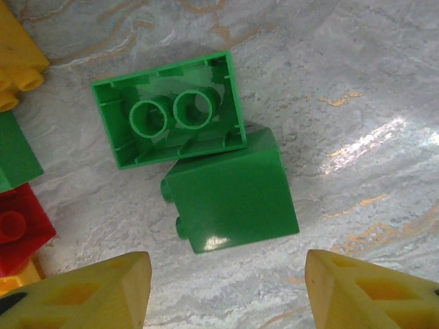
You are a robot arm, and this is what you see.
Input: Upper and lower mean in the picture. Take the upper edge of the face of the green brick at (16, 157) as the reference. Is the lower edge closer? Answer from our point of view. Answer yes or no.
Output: Yes.
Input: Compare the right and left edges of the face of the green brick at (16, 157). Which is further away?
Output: Right.
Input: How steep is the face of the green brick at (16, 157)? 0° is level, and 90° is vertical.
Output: 89 deg.
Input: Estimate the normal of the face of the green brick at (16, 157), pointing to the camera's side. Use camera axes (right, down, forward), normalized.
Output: x=0.95, y=-0.25, z=-0.17
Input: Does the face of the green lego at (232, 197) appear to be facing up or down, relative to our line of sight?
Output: Down.
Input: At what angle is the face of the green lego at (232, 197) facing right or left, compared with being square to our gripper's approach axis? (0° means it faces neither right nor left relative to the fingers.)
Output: Left by 4 deg.
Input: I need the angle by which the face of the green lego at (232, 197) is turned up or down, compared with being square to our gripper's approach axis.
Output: Up by 8 deg.
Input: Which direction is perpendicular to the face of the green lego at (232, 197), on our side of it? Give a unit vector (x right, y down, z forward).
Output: x=-0.10, y=0.31, z=-0.95
